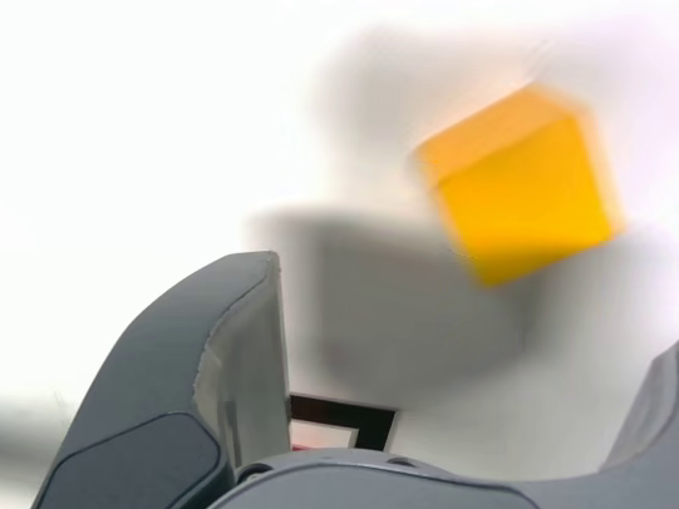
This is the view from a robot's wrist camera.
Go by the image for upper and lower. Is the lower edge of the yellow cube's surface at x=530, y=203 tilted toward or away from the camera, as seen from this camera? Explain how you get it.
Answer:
Normal (right, down, forward): [-0.02, 0.45, -0.89]
Result: away
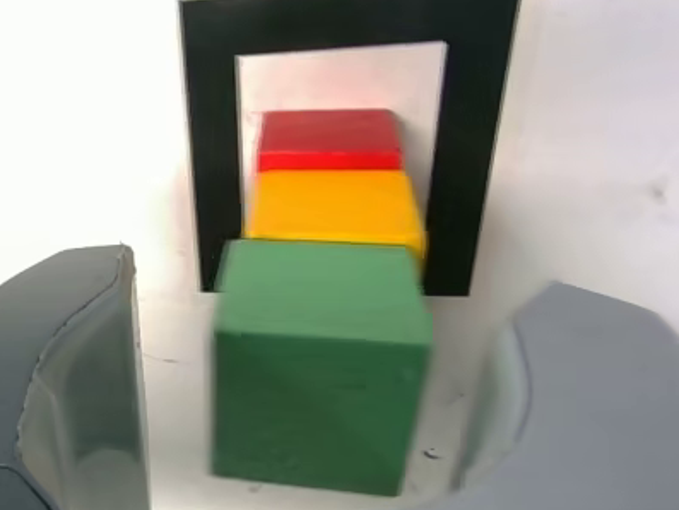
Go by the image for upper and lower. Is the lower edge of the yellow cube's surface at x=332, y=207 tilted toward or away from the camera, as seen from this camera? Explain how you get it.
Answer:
Normal (right, down, forward): [0.08, -0.88, -0.47]
Result: toward
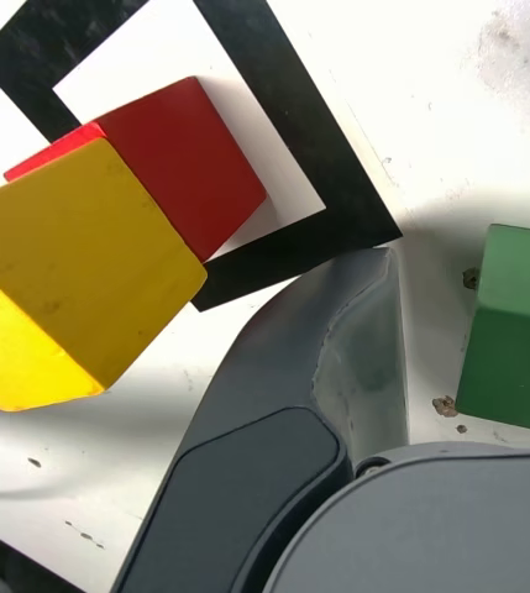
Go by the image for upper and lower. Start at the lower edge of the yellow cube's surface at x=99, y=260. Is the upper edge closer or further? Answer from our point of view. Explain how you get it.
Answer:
Normal (right, down, forward): [0.74, -0.20, -0.64]
Result: further
